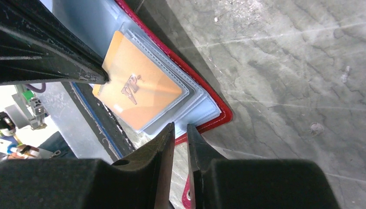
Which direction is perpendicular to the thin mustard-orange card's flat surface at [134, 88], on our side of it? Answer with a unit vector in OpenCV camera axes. [-0.40, 0.60, -0.69]
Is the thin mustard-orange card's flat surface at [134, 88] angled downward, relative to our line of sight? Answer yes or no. yes
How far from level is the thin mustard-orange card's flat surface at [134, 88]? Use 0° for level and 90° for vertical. 17°
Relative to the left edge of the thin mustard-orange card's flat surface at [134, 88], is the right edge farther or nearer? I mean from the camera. nearer
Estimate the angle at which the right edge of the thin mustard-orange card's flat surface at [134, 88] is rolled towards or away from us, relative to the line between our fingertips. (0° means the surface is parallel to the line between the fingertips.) towards us by 22°
